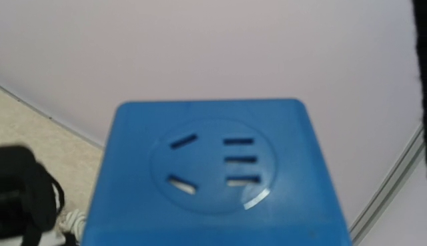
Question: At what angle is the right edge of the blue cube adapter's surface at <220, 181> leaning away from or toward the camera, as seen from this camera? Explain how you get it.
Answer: Normal (right, down, forward): [0.01, -0.71, -0.70]
Result: 2 degrees away from the camera

